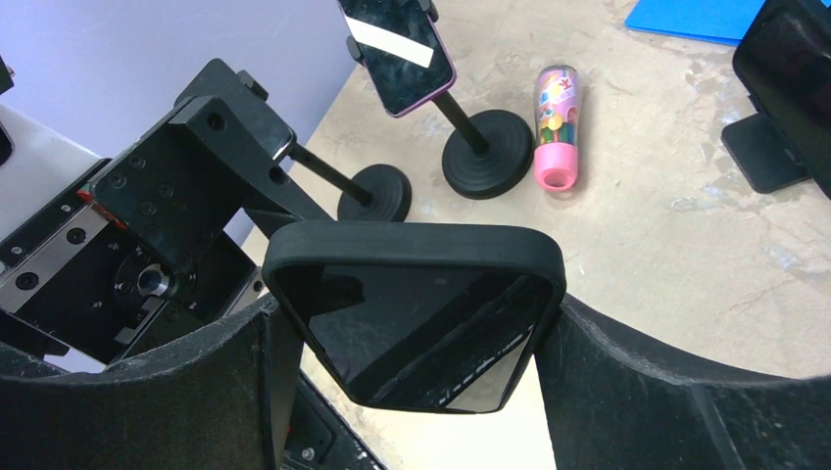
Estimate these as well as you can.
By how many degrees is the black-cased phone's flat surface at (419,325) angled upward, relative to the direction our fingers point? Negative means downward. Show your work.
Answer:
Normal (right, down, forward): (-0.05, 0.78, -0.62)
Fingers: (0.01, -0.77, 0.64)
Result: -1
